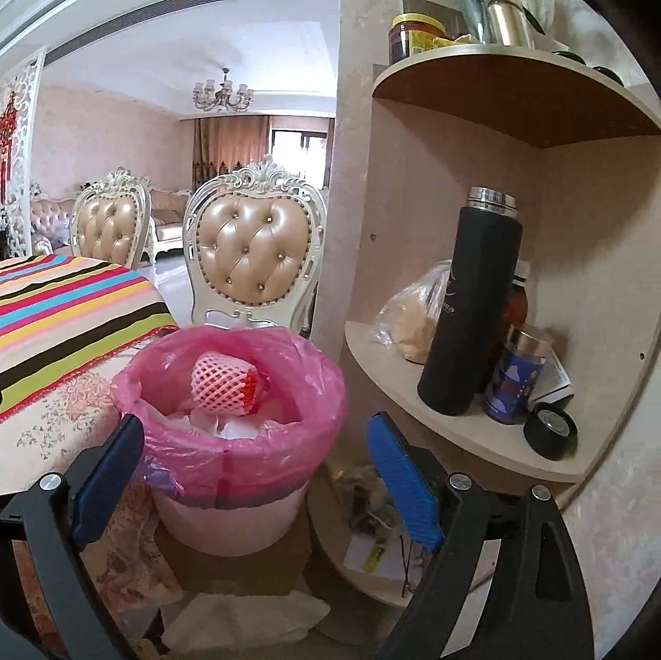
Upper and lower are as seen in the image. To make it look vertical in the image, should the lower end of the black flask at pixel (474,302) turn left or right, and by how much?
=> Turn it 14° right
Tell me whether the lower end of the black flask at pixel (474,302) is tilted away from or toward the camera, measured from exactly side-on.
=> Away from the camera
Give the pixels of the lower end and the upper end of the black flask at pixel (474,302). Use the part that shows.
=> (438,411) and (492,189)
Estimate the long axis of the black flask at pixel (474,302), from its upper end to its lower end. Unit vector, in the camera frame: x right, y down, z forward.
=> x=-0.15, y=0.92, z=0.35
